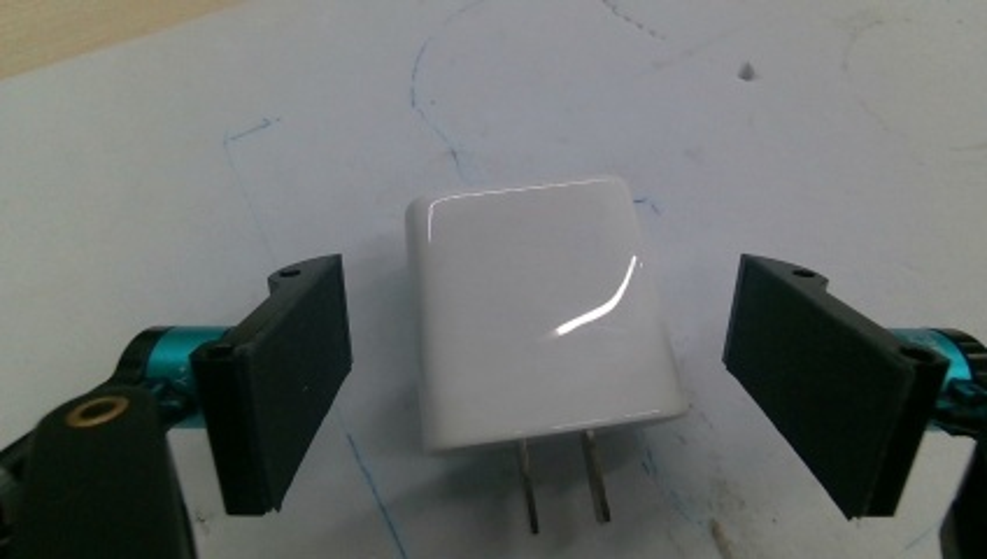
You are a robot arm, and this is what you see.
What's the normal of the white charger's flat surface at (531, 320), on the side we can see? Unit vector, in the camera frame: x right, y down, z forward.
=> [0.01, -0.37, -0.93]
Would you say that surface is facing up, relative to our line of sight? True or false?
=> true
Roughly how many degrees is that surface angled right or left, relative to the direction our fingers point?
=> 0 degrees
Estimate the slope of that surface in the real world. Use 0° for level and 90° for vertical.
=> 1 degree
